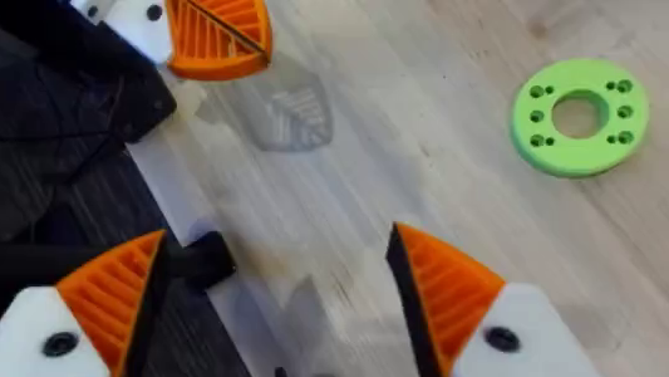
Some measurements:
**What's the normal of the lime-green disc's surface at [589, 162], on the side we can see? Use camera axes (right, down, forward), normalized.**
(-0.16, -0.17, -0.97)

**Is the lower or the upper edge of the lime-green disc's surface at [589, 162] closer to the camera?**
lower

